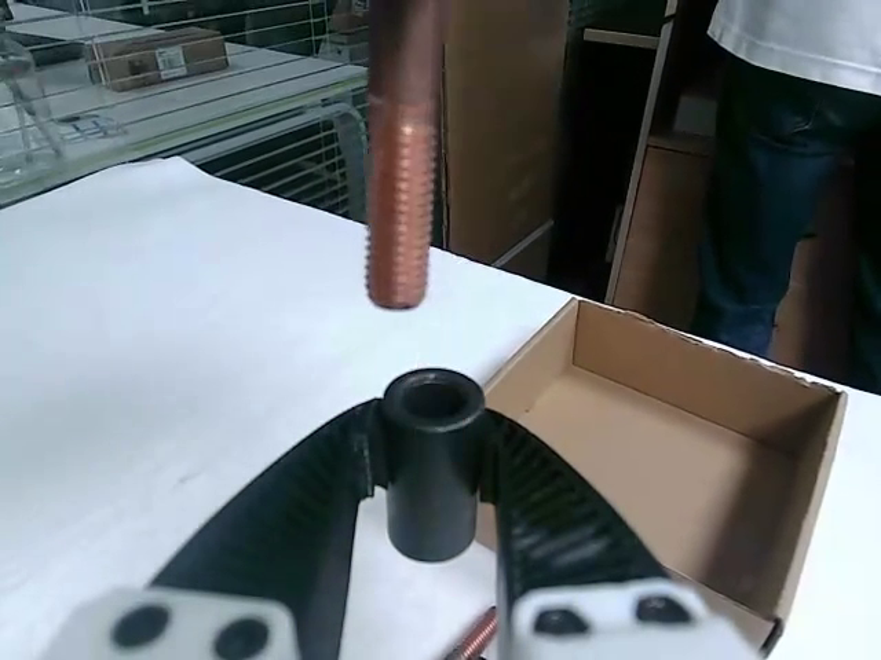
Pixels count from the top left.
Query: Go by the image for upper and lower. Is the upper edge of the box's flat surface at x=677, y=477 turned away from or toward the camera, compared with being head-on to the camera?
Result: away
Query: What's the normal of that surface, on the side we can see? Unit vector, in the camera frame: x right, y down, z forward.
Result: (0.02, -0.81, -0.59)
